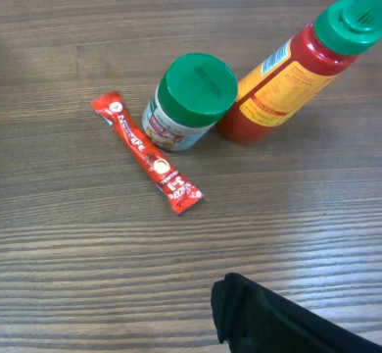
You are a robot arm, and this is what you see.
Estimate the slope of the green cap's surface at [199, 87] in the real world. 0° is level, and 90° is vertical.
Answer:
4°.
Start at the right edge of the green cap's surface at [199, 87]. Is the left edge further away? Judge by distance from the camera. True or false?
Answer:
False.
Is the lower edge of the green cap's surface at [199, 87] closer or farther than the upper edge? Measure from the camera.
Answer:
Closer.
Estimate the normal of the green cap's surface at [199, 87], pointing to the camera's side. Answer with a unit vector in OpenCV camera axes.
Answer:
(0.33, -0.27, -0.90)
